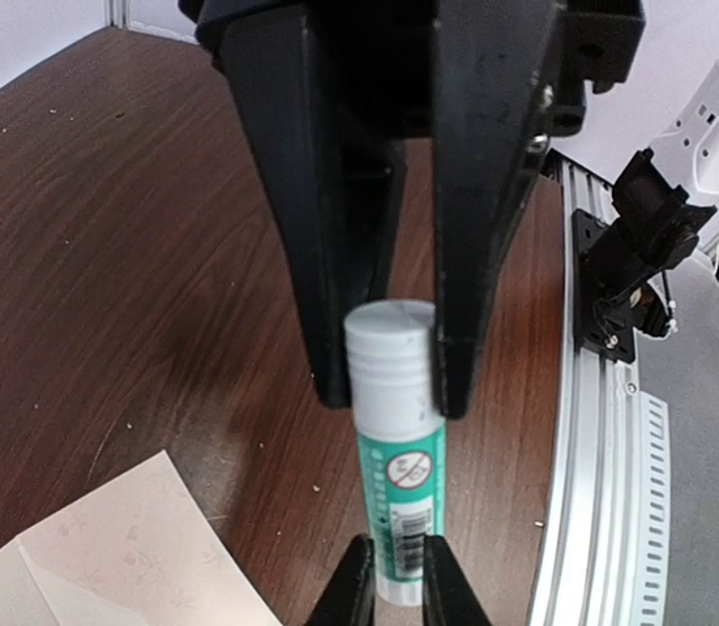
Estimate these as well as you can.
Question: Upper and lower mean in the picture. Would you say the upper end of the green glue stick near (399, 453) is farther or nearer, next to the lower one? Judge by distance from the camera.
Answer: nearer

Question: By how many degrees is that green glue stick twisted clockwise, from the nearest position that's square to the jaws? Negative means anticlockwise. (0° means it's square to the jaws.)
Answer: -2

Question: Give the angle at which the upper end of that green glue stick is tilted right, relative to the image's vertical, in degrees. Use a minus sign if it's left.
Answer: -2

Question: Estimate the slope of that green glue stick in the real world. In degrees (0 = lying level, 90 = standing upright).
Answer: 50 degrees

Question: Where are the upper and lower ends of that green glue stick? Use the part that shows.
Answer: (393, 300) and (405, 606)

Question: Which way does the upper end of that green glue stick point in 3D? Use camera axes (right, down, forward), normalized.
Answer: (-0.06, -0.94, -0.34)

